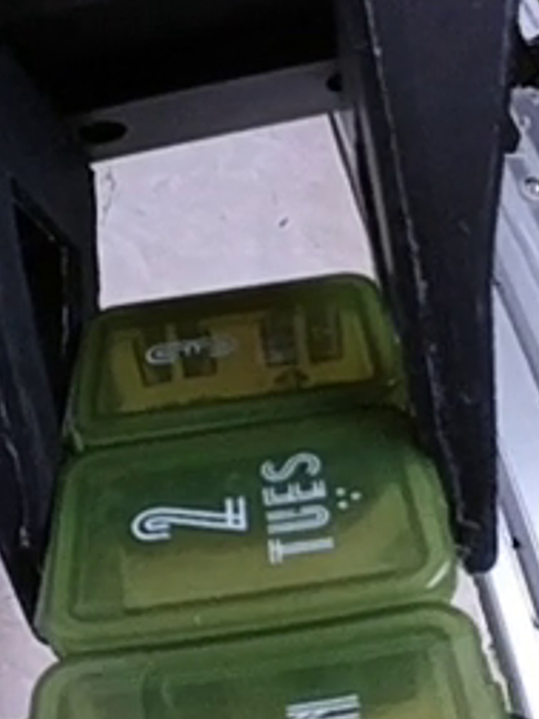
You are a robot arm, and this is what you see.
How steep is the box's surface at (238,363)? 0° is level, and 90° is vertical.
15°
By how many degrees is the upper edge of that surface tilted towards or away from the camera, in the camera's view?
away by 46°
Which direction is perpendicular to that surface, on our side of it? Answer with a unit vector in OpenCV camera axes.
x=-0.12, y=-0.72, z=-0.69
